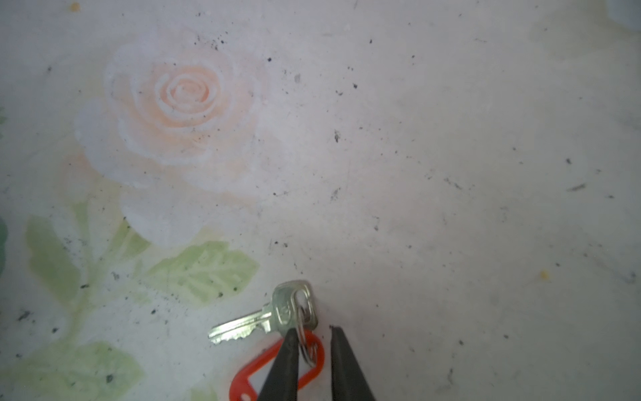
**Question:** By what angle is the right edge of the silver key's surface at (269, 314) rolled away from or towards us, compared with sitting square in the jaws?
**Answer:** Towards by 1°.

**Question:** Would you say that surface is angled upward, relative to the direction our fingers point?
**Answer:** Yes.

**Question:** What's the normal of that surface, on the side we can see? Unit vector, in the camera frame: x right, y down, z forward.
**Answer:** [0.03, -0.21, -0.98]

